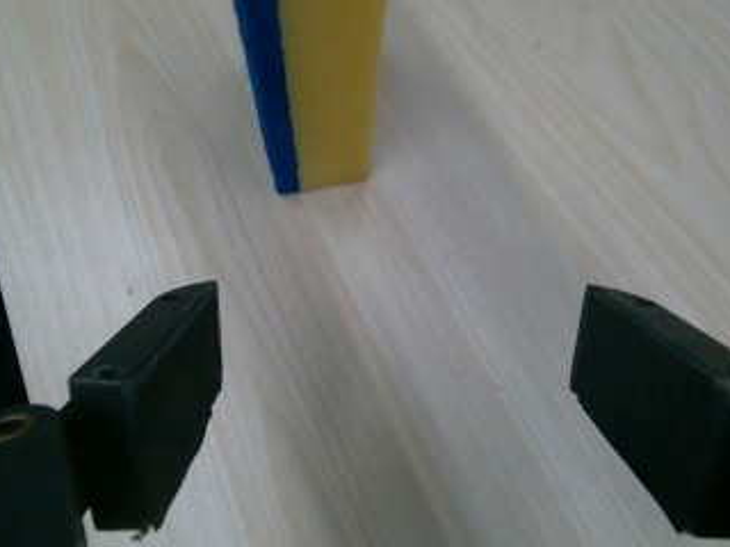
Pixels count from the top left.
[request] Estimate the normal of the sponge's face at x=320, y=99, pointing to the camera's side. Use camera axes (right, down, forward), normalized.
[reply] [0.22, 0.88, -0.41]
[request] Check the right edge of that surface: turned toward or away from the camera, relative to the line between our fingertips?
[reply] Away.
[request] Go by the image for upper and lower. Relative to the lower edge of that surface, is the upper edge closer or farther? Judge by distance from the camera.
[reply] Closer.
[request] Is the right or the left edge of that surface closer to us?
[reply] Left.
